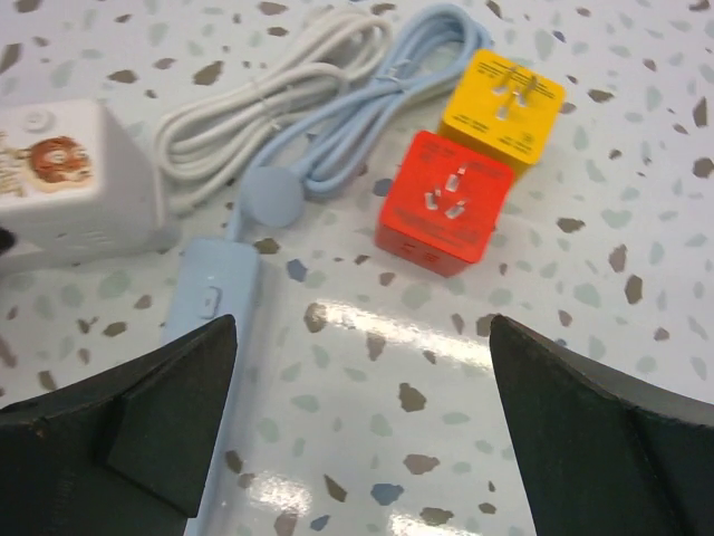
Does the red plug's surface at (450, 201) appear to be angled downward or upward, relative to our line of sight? Upward.
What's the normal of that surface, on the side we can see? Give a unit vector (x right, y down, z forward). (0.01, -0.16, -0.99)
